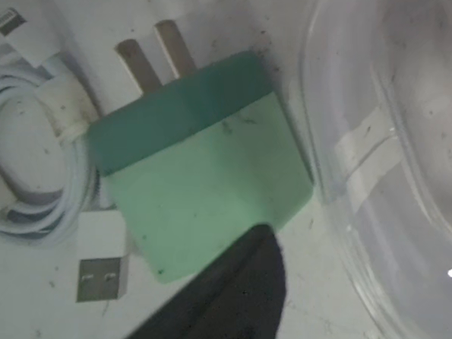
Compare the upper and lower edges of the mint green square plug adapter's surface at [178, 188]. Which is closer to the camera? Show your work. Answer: Normal (right, down, forward): (-0.59, 0.41, -0.69)
Result: Upper
